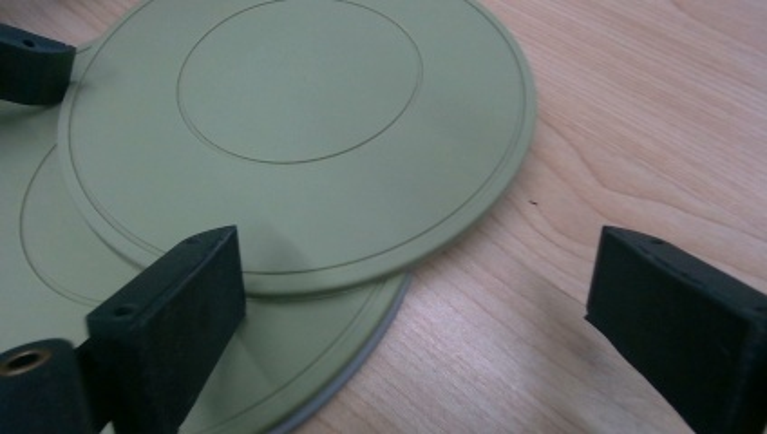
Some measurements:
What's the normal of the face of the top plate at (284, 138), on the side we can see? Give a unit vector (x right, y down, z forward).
x=-0.01, y=-0.43, z=-0.90
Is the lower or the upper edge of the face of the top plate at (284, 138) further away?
upper
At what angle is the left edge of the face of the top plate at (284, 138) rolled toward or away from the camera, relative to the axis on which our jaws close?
1 degree away
